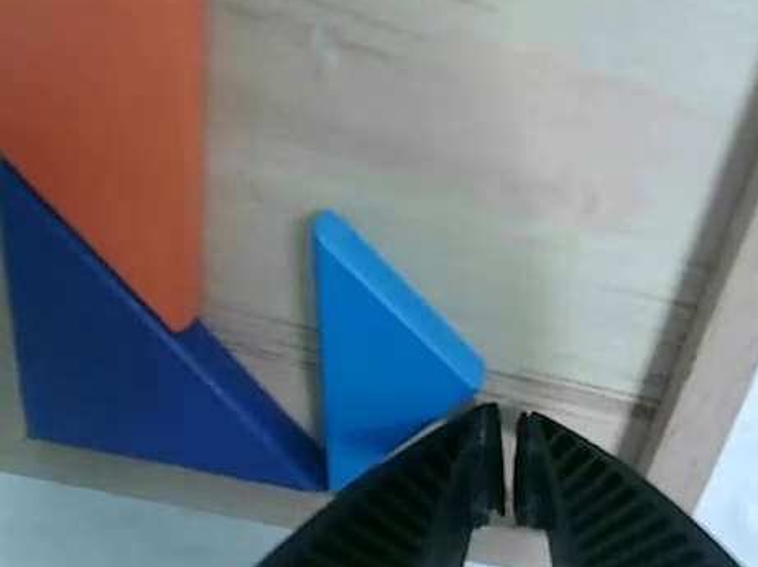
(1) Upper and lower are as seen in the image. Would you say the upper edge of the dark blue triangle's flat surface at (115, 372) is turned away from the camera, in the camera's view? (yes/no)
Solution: No
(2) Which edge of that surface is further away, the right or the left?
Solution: The left edge
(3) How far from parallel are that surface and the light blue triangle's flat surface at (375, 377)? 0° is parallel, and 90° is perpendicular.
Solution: 4 degrees
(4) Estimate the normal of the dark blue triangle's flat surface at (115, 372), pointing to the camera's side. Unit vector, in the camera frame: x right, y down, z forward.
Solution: (-0.27, 0.38, -0.89)
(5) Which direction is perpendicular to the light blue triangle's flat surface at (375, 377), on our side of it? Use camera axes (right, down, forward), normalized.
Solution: (-0.23, 0.43, -0.87)
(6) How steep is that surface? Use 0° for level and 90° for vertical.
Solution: 1 degree
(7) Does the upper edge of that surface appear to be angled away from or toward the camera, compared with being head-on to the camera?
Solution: Toward the camera
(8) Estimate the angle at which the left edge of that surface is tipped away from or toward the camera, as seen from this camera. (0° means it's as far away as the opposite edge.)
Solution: 16 degrees away from the camera
